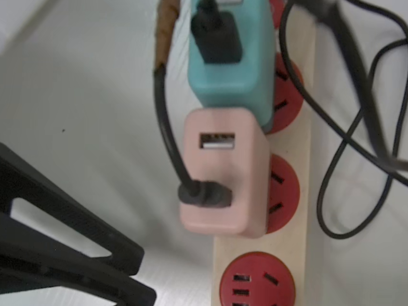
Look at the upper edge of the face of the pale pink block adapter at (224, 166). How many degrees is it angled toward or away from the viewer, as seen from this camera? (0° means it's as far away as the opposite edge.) 14 degrees away
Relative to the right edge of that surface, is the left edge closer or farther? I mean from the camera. farther
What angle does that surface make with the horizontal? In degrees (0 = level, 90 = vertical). 2 degrees
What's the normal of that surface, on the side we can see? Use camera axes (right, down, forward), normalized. x=-0.26, y=-0.27, z=-0.93
